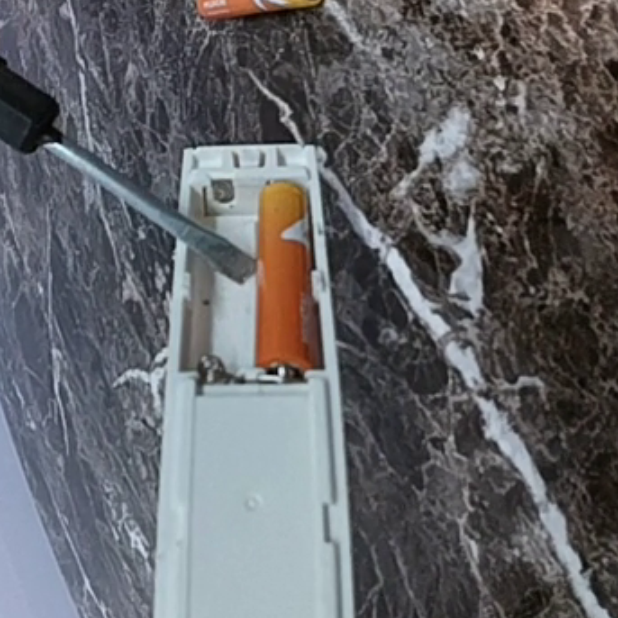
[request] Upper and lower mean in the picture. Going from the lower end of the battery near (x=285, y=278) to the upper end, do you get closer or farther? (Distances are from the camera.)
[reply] Farther.
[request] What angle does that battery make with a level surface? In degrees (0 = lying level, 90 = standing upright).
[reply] 30°.
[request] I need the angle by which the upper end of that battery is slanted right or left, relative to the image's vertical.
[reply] 1° left.
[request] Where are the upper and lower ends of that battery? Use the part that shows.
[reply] (x=283, y=182) and (x=286, y=374)
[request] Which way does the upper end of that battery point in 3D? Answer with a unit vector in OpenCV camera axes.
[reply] (-0.03, -0.85, 0.53)
